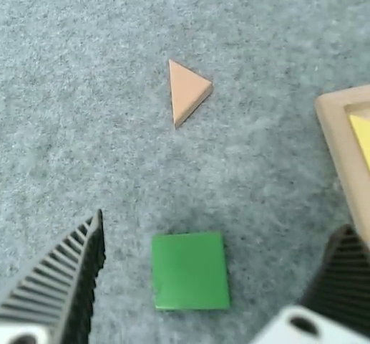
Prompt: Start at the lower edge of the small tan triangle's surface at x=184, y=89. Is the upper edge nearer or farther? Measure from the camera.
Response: Farther.

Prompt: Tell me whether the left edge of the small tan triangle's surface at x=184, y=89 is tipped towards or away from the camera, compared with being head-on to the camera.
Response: Away.

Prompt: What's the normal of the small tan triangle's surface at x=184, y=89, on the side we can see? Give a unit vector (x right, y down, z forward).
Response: (-0.18, -0.35, -0.92)

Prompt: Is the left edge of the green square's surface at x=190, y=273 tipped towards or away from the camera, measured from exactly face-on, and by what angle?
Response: Away by 7°.

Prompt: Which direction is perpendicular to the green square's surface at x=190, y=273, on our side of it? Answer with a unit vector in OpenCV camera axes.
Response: (-0.14, -0.31, -0.94)

